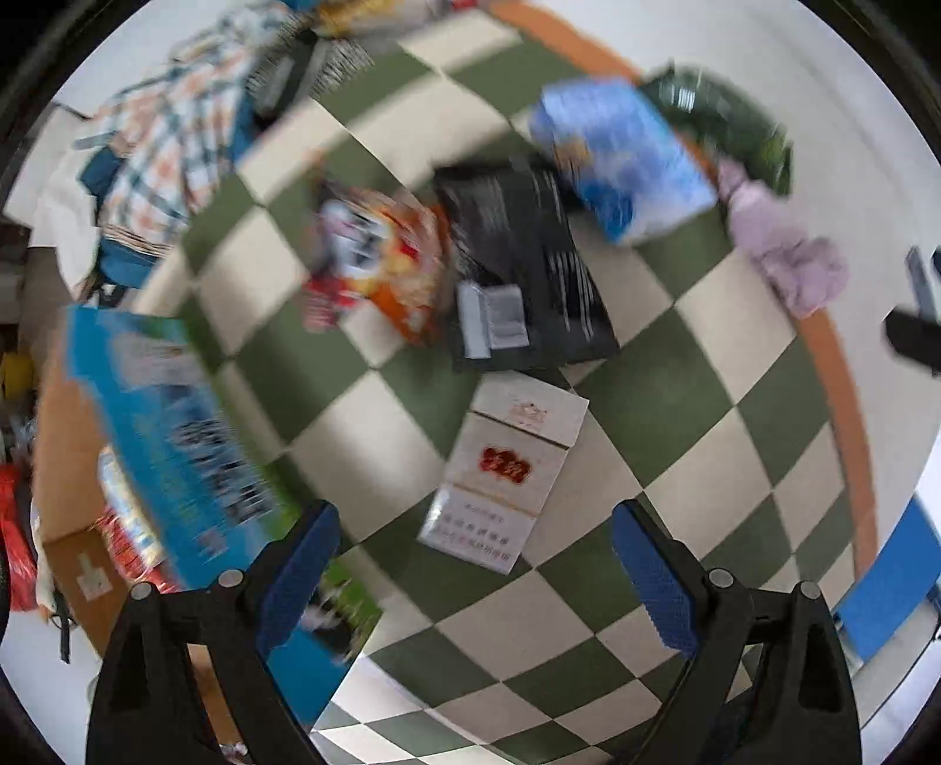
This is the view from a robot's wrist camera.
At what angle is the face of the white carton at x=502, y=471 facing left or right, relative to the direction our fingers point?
left by 3°

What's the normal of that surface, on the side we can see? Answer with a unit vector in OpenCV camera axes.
[-0.05, 0.04, -1.00]

